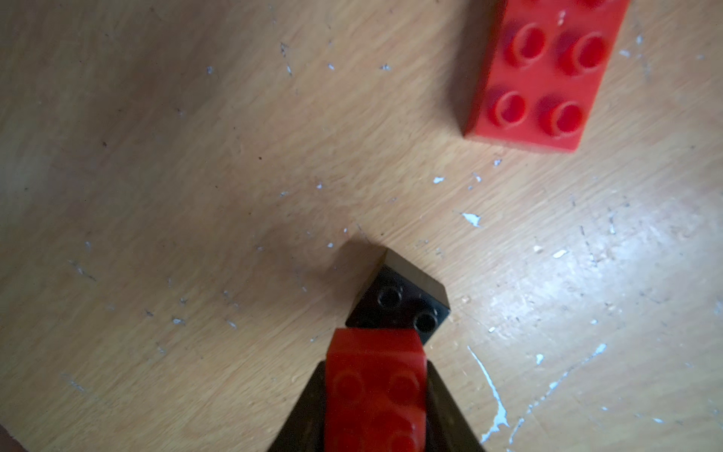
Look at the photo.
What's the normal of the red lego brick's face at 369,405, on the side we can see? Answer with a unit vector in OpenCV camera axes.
x=-0.05, y=-0.22, z=-0.97
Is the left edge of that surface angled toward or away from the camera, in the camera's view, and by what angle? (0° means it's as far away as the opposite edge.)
1 deg away from the camera
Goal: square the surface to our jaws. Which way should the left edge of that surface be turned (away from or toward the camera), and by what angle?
Turn it 1 deg toward the camera
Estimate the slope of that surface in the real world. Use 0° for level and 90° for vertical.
27 deg
